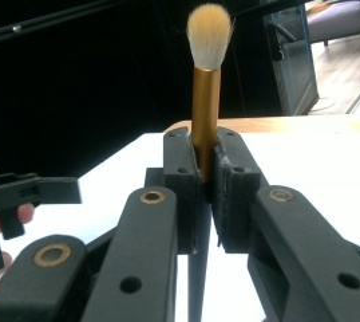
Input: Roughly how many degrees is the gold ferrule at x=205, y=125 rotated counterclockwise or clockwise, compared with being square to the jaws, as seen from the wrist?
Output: 0 degrees.
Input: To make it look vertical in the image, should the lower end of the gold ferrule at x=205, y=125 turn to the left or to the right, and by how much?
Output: Turn it 2 degrees right.
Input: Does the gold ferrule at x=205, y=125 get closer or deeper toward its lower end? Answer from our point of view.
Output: Deeper.
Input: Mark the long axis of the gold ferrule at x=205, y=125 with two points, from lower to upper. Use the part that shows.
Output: x=203, y=181 and x=206, y=67
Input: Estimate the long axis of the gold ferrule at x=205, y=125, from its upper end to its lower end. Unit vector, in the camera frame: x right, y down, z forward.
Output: x=0.00, y=0.95, z=0.30
